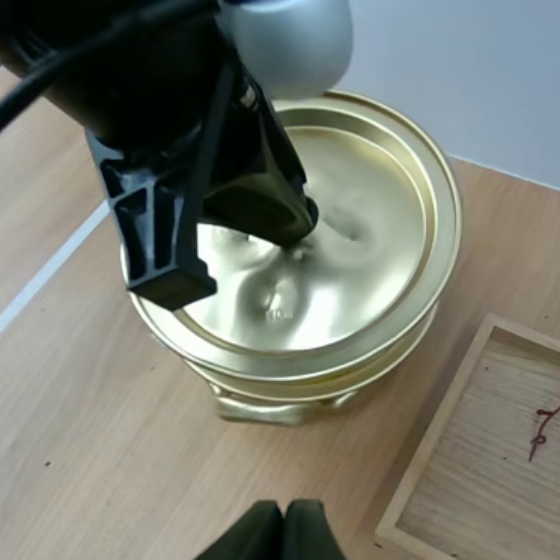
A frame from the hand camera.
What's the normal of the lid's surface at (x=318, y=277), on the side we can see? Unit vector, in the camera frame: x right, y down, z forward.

(-0.18, -0.51, -0.84)

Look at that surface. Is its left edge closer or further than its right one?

Further.

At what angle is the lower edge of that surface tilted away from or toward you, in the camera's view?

Toward by 31 deg.

